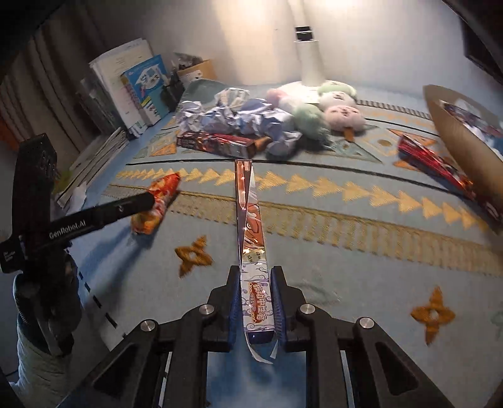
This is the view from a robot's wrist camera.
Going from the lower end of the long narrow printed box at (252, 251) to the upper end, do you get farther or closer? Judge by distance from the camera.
farther
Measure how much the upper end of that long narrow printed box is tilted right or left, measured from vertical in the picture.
left by 5°
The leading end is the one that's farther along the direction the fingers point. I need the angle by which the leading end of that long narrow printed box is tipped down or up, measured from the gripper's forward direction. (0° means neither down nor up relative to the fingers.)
up by 35°
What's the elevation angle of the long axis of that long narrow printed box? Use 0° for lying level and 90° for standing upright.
4°
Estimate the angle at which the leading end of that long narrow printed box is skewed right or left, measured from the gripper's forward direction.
left by 5°
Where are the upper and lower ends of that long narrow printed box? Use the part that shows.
(244, 159) and (260, 343)
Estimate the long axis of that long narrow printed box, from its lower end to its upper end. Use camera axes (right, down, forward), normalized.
[-0.07, -0.69, 0.72]
